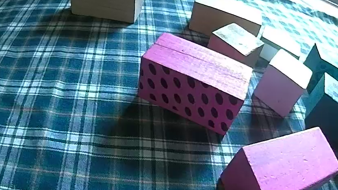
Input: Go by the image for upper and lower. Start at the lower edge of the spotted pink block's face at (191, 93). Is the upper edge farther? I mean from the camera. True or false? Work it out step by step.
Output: Normal (right, down, forward): x=-0.38, y=0.60, z=-0.70
Result: False.
